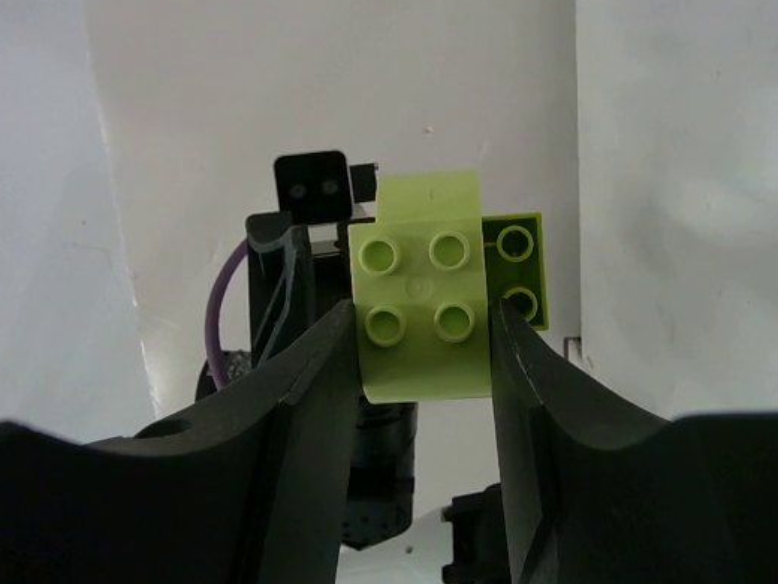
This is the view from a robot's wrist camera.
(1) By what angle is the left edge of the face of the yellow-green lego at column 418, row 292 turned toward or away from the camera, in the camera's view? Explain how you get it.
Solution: Normal (right, down, forward): (-0.16, 0.09, -0.98)
Result: Away from the camera by 6 degrees
